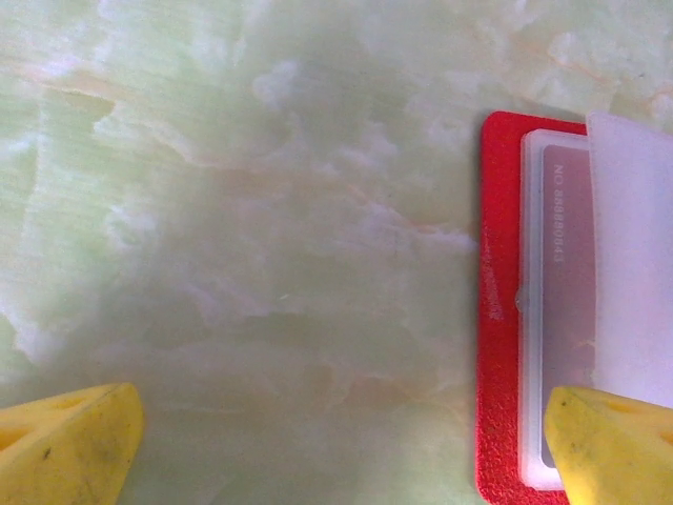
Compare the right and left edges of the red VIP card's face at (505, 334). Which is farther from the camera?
The right edge.
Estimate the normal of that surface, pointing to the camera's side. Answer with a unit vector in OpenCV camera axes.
x=0.16, y=-0.11, z=-0.98
